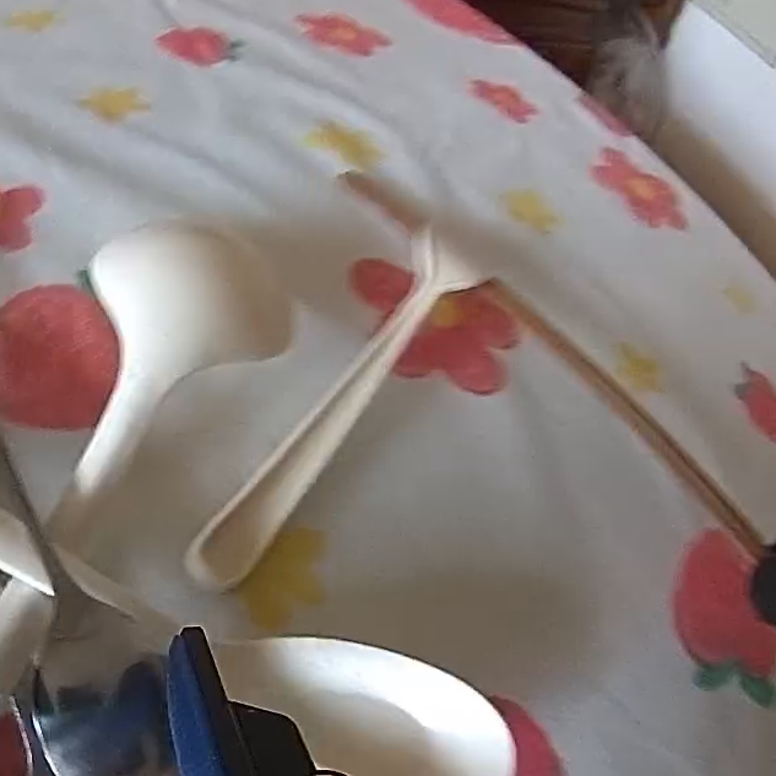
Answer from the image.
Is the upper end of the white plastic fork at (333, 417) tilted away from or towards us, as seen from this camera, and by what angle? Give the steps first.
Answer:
Ends: upper (459, 247); lower (198, 582)
Axis, lower to upper (right, down, forward): (0.43, -0.58, 0.69)
Result: 43 deg away
